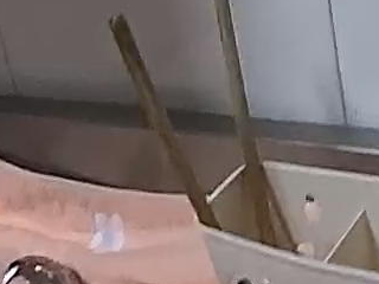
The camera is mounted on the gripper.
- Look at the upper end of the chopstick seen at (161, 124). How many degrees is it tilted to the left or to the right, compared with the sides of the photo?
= 25 deg left
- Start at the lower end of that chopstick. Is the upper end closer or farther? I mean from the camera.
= closer
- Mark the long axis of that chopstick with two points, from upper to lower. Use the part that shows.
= (113, 15) and (214, 231)
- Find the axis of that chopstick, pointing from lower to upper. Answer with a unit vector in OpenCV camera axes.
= [-0.40, -0.82, -0.41]
